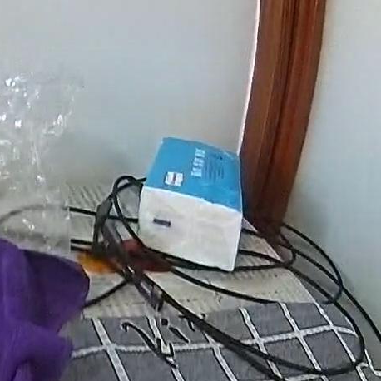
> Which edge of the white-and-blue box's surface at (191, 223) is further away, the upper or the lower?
The lower edge.
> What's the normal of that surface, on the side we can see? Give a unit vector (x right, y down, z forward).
[-0.08, 0.32, -0.94]
